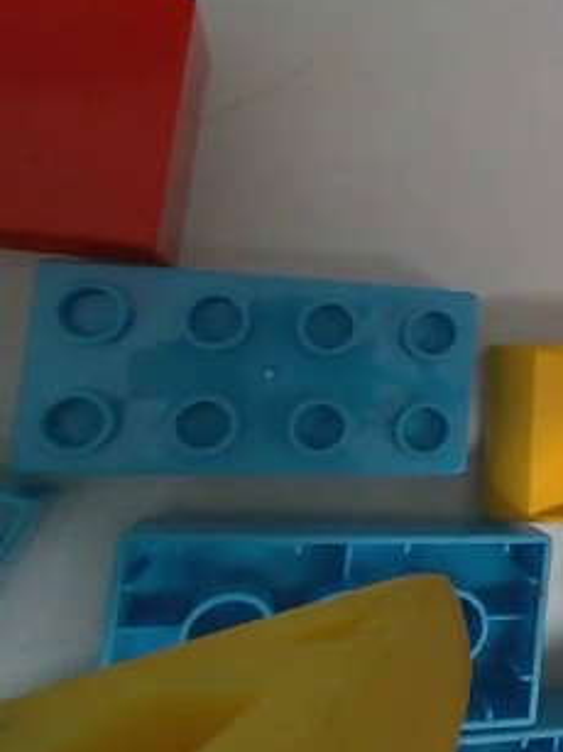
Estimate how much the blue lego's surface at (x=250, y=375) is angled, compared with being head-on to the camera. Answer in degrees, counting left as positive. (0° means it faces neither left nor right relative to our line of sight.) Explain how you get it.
Normal (right, down, forward): x=0.01, y=0.01, z=-1.00
Result: 1
